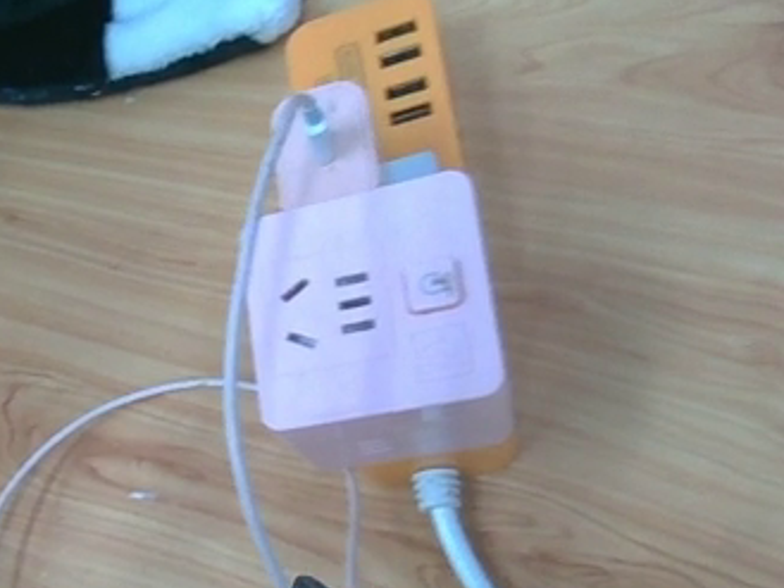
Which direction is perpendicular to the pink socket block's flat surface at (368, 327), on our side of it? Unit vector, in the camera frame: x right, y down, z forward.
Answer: (-0.13, -0.33, -0.93)
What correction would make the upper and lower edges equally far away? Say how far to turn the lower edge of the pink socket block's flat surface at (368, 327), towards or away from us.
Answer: Turn it 18 degrees away from us.
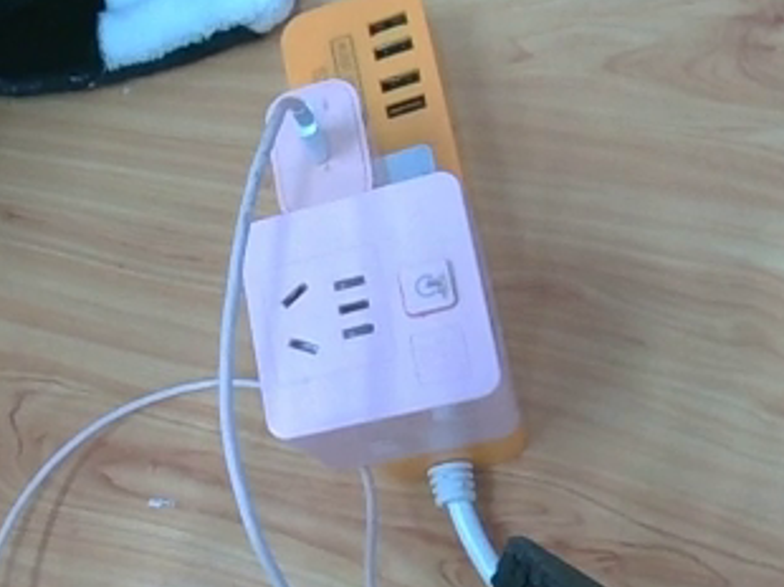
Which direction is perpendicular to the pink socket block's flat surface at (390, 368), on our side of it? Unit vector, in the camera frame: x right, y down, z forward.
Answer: (-0.18, -0.29, -0.94)
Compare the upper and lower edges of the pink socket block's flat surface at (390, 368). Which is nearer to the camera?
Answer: Lower.
